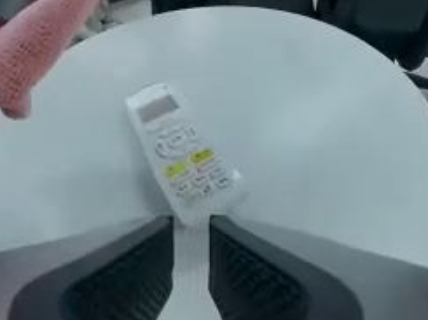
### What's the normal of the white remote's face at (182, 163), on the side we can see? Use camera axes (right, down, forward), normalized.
(-0.13, -0.59, -0.80)

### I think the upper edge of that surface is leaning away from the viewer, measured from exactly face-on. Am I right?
yep

